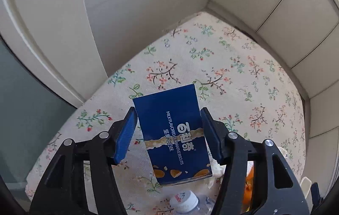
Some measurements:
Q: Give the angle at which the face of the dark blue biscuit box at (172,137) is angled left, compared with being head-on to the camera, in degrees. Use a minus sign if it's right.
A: 1
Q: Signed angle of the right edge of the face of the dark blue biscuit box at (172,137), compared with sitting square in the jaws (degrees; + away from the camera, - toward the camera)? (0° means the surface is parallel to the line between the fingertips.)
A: -3
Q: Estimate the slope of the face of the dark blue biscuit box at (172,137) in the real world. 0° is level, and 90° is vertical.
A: 21 degrees
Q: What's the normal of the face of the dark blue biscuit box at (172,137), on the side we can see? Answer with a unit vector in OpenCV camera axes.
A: [-0.04, 0.02, -1.00]
